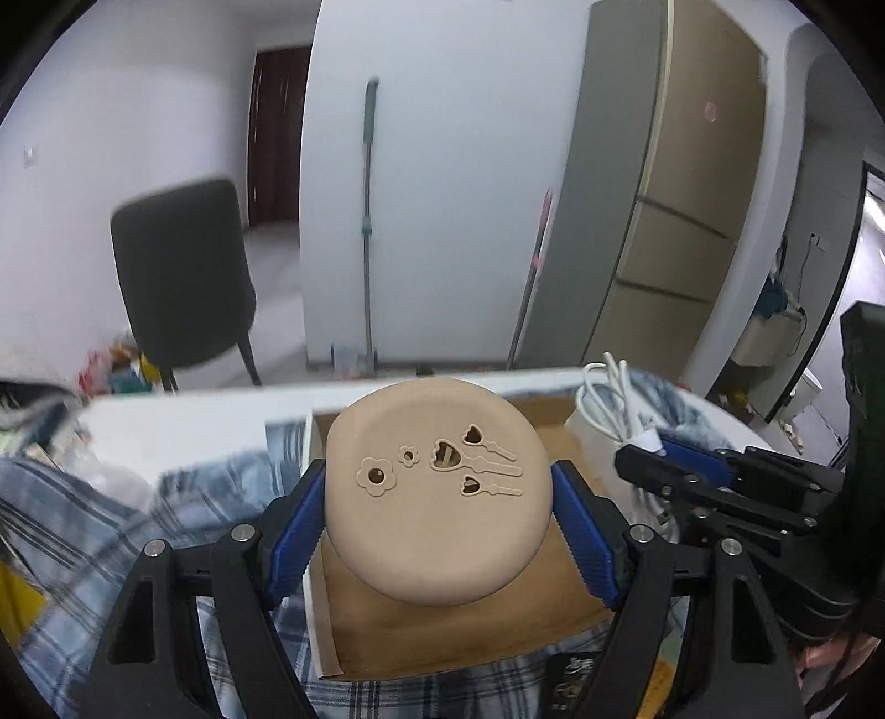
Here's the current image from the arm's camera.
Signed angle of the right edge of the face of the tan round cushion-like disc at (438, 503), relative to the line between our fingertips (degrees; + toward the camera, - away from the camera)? -1
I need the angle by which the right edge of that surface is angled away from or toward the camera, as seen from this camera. away by 1 degree
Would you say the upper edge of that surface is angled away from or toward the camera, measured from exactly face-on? away
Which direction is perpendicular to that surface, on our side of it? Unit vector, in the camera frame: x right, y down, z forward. [0.03, -0.57, -0.82]
